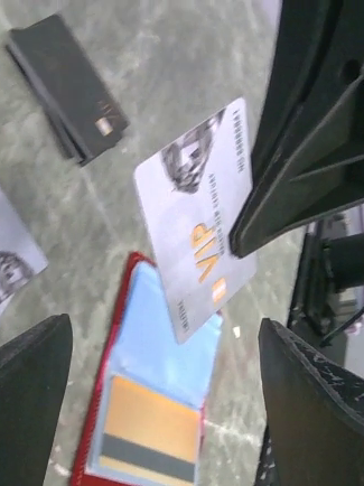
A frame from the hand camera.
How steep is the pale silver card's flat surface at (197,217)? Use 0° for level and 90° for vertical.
35°
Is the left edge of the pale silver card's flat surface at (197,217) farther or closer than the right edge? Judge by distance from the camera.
closer
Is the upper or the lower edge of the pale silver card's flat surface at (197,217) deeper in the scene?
lower
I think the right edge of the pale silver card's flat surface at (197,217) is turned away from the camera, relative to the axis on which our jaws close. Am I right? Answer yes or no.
yes
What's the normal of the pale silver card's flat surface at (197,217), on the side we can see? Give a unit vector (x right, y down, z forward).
(0.74, 0.34, -0.58)
